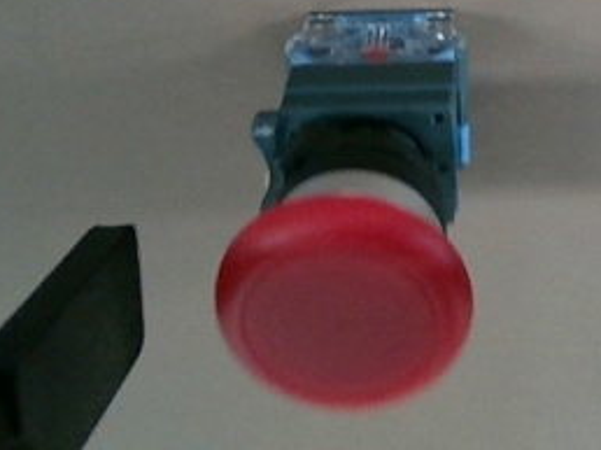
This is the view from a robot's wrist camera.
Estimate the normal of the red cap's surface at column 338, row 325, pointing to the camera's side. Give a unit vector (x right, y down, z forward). (-0.10, 0.63, -0.77)
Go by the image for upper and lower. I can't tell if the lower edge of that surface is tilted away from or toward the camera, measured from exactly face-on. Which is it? away
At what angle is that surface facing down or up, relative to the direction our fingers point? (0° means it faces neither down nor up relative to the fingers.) 14 deg down
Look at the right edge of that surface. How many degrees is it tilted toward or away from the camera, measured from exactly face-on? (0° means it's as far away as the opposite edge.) 5 deg toward
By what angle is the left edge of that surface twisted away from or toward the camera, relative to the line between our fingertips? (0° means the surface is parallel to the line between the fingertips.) 3 deg toward
